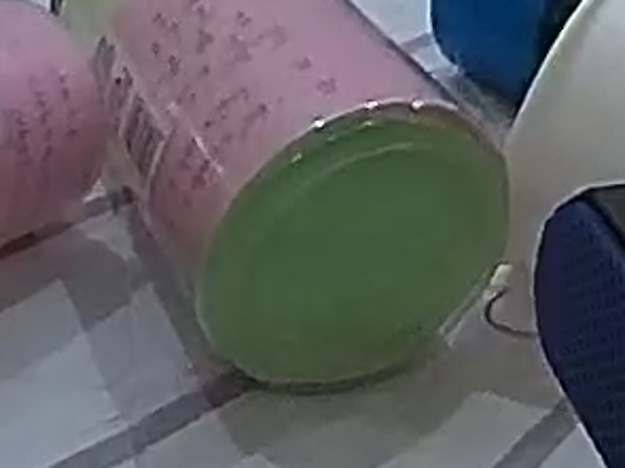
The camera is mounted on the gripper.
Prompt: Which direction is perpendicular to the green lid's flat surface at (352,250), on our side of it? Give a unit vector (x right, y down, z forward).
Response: (0.39, 0.49, -0.78)

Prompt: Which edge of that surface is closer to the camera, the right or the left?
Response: Left

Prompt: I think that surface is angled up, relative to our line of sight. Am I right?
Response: No

